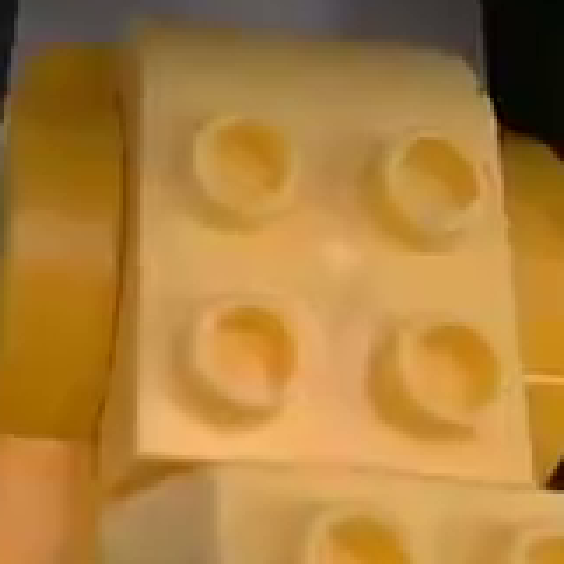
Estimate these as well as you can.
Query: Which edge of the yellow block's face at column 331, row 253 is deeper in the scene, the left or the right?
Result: Right.
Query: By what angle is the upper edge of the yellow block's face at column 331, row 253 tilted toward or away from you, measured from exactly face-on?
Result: Away by 22 deg.
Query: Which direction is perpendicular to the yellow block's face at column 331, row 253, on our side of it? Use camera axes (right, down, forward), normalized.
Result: [0.29, -0.33, -0.90]
